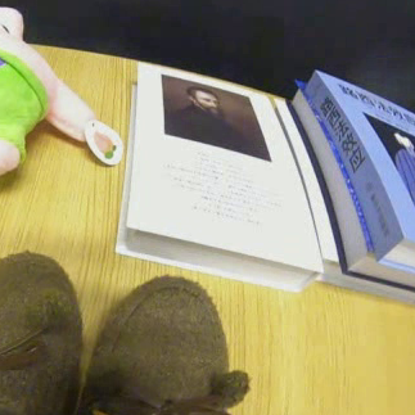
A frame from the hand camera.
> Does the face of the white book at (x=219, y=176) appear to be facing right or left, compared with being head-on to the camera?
Right
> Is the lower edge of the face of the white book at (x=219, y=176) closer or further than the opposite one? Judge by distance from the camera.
Closer
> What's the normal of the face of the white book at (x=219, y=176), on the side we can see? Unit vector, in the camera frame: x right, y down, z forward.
[0.36, -0.62, -0.70]
